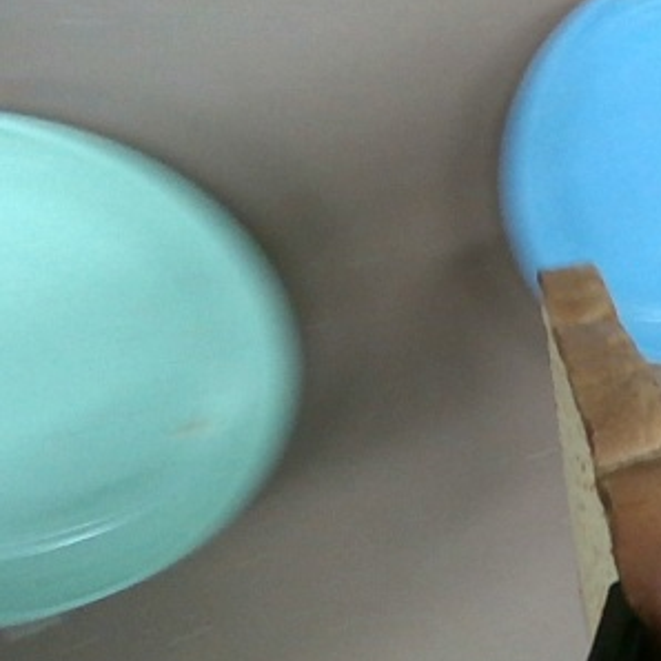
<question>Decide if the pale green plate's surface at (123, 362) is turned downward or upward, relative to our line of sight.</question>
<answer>Down.</answer>
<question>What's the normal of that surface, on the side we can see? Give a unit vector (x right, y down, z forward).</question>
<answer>[0.01, 0.34, -0.94]</answer>
